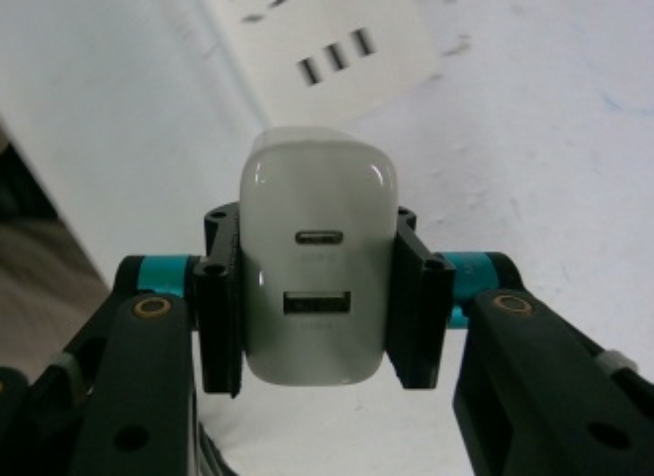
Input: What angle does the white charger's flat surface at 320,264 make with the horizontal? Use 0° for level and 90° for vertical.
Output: 1°
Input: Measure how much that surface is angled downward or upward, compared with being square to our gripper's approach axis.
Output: up by 4°
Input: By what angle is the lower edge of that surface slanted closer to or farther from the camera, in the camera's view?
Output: farther by 18°
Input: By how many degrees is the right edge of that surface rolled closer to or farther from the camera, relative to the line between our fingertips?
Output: 0°
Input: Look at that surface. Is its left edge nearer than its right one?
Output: yes
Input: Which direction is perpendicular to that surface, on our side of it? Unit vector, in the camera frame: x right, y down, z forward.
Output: [0.15, 0.25, -0.96]
